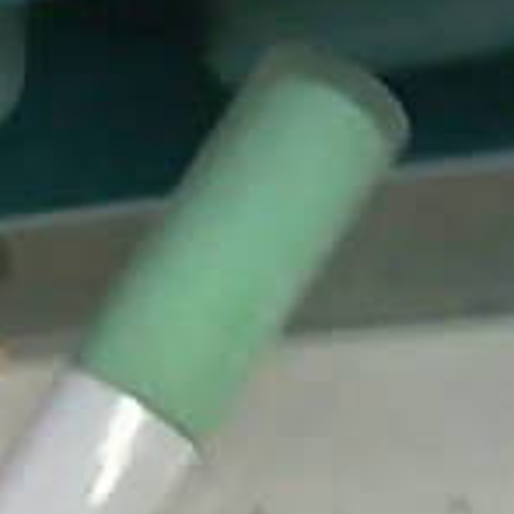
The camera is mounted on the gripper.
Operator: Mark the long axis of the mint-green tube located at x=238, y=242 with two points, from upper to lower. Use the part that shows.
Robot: x=351, y=64 and x=135, y=405
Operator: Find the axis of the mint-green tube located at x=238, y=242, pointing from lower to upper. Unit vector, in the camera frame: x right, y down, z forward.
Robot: [0.50, -0.81, 0.31]
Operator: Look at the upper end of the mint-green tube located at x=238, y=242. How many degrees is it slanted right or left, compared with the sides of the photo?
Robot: right by 32°
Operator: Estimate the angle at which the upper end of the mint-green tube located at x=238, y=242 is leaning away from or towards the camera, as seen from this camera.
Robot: away by 19°
